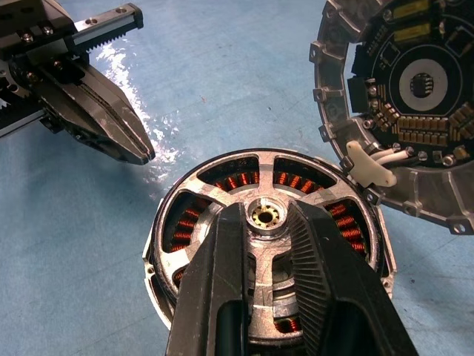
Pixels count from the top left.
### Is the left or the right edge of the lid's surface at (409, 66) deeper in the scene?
Left.

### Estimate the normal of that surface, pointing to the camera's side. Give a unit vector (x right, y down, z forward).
x=-0.88, y=0.30, z=-0.36

